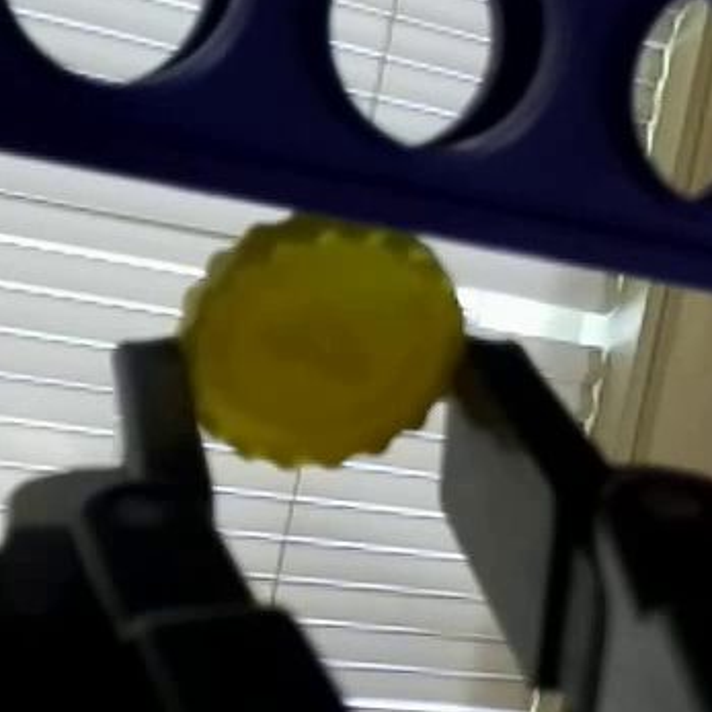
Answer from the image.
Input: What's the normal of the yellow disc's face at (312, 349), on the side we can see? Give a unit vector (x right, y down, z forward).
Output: x=0.24, y=0.14, z=-0.96
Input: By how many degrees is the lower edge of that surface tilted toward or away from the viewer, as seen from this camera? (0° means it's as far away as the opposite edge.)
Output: away from the viewer by 8 deg
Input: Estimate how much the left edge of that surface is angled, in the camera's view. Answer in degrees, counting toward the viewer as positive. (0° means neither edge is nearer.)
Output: 13
